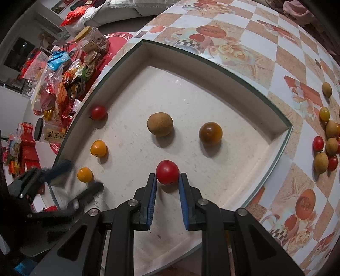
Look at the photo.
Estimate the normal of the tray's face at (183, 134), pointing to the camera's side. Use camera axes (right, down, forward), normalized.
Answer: [-0.23, -0.20, -0.95]
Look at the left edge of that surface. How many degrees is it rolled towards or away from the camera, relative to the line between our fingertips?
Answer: Away by 15°.
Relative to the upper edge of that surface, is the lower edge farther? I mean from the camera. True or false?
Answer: False.
